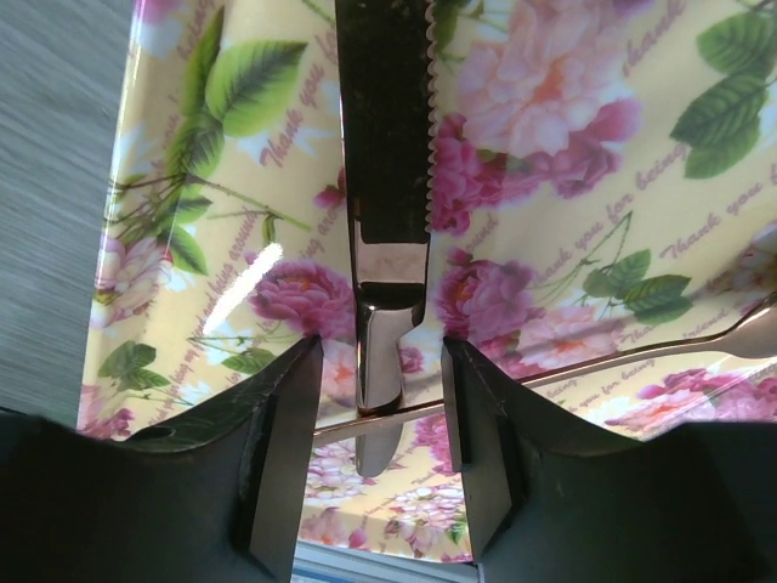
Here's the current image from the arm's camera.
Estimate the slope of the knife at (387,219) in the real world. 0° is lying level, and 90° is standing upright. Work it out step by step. Ends: upper (392,0); lower (382,414)
Axis, lower to upper (right, down, forward): [0.02, -0.76, -0.65]
Up: [0.00, 0.71, -0.70]
Result: 5 degrees
